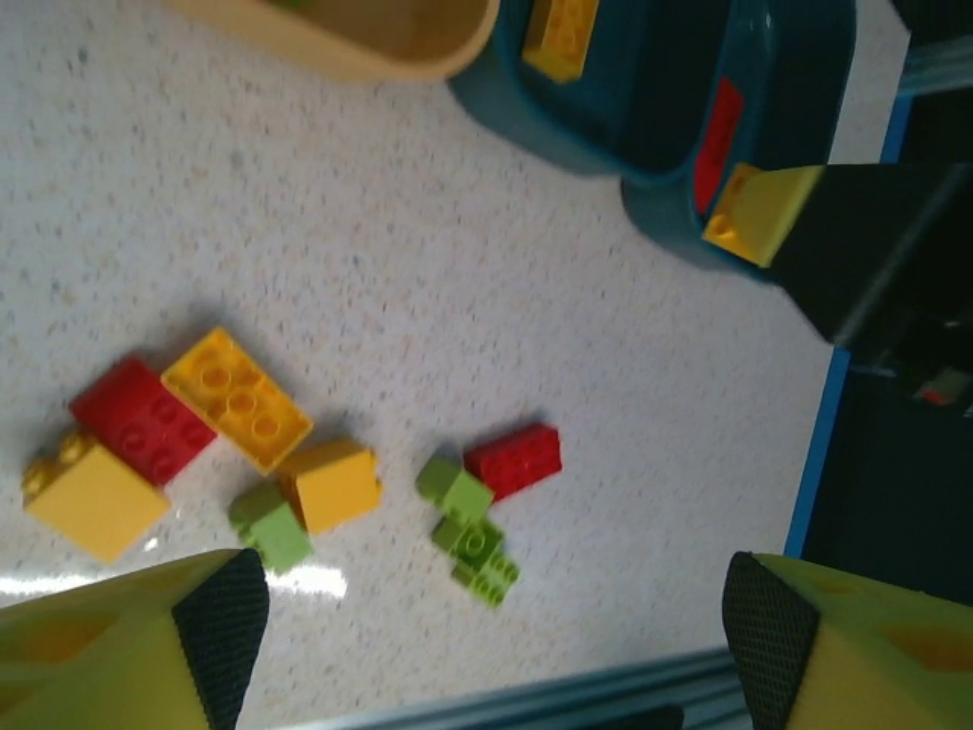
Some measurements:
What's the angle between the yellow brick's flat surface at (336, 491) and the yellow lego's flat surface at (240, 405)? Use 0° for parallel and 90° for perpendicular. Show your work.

Normal (right, down, forward): (0.59, 0.13, -0.80)
Other normal: (0.59, 0.12, -0.80)
Result: 1 degree

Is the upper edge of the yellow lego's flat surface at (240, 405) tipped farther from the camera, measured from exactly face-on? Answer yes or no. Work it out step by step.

Normal (right, down, forward): (0.59, 0.12, -0.80)
Result: No

